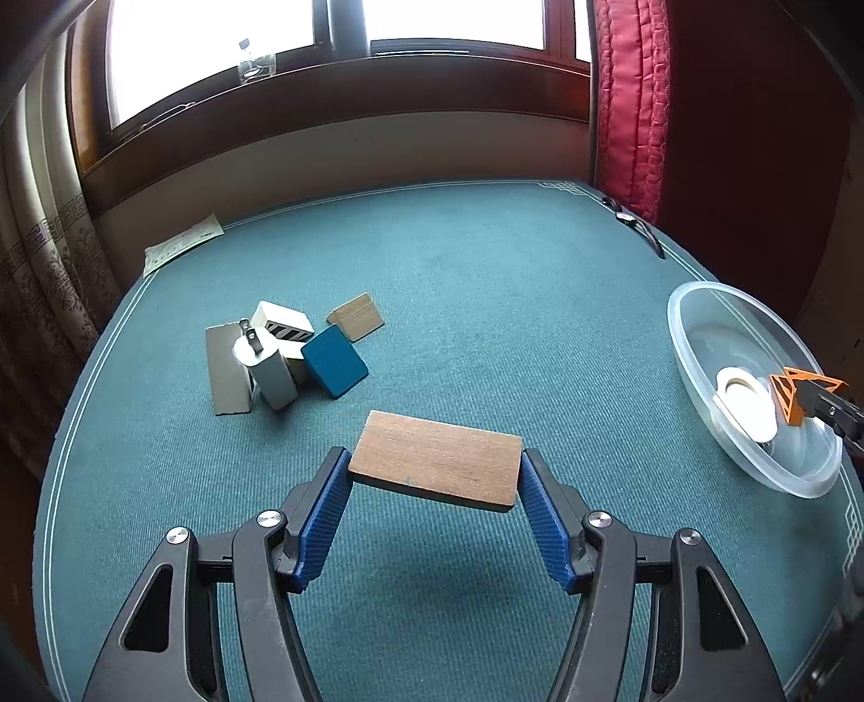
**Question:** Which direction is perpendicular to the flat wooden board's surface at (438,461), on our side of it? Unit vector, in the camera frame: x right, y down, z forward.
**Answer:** (-0.03, -0.68, -0.73)

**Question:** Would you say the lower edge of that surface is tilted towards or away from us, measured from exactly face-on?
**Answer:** Towards us

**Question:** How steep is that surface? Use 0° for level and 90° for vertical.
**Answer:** 1°

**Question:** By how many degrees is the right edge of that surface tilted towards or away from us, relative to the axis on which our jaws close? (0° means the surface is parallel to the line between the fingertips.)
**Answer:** Towards us by 3°

